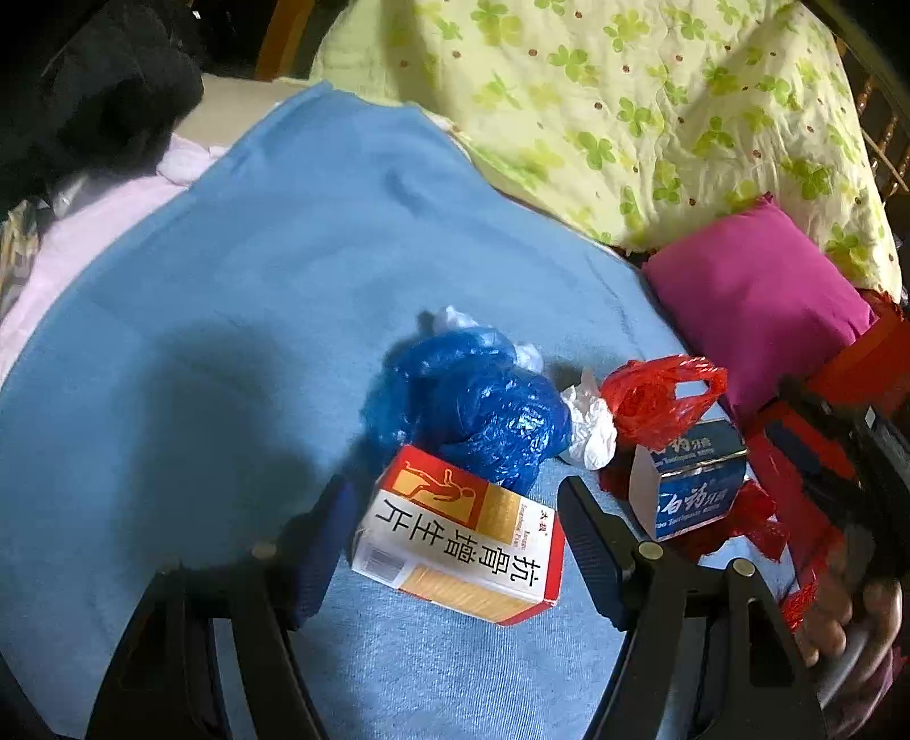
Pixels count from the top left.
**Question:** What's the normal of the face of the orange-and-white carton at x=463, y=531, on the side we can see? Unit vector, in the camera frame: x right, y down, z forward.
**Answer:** [0.33, -0.73, -0.61]

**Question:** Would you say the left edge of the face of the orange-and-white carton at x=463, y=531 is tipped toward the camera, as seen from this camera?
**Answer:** yes

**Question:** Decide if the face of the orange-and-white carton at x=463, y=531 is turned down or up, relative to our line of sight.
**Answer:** up

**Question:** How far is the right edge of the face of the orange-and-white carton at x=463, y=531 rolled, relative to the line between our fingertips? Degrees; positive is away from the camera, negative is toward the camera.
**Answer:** 18

